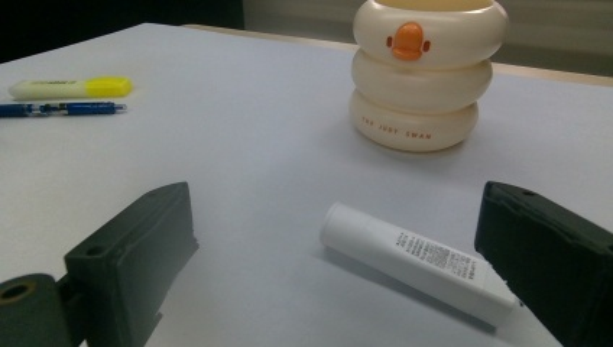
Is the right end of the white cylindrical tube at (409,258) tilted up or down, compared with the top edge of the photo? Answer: Down
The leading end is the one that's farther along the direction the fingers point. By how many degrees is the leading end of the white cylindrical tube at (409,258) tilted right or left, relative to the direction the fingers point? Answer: 60° left
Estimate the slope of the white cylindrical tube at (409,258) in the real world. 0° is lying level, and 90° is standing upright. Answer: 2°
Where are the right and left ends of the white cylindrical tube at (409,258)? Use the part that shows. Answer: (515,305) and (324,220)
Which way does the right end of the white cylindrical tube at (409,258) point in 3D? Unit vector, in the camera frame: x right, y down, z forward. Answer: (0.86, 0.33, -0.40)
